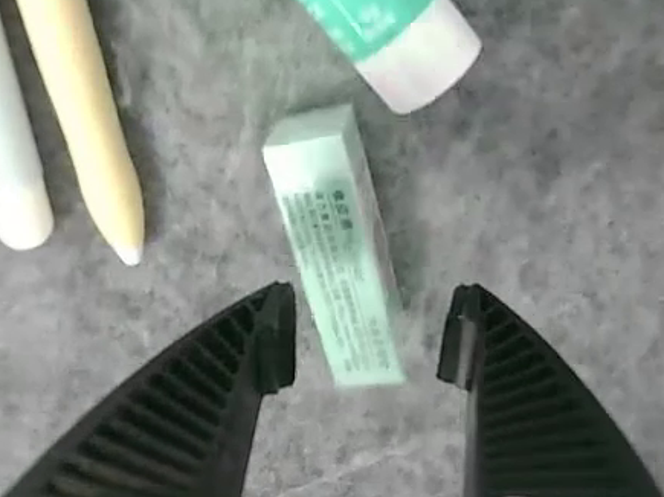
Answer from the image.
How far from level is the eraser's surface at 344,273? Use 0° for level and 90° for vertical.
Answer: 4 degrees
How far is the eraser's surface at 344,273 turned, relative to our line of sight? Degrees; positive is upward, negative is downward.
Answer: -31
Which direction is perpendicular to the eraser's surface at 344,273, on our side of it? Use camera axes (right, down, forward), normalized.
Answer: [0.01, 0.49, -0.87]
